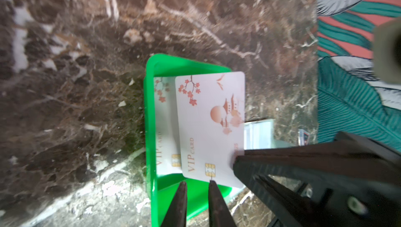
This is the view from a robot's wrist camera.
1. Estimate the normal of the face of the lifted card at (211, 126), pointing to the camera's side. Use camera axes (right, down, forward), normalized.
x=-0.37, y=0.20, z=-0.91
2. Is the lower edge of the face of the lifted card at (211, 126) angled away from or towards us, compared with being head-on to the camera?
Away.
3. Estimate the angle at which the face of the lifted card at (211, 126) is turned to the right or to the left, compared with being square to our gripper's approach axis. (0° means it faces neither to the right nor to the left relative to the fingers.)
25° left.
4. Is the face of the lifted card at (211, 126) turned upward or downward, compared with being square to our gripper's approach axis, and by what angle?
16° up.
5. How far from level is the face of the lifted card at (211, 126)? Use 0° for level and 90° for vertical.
61°.
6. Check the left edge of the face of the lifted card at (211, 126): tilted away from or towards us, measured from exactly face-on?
Away.
